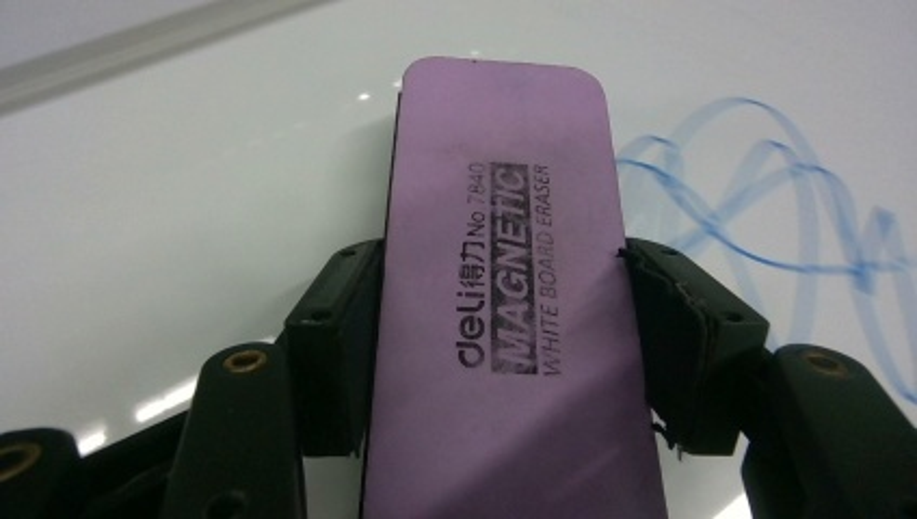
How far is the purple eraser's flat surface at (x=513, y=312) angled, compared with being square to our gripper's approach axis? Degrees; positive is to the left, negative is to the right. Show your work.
Normal (right, down, forward): (0.06, -0.41, -0.91)
Fingers: (0.00, -0.30, 0.95)
Result: -5
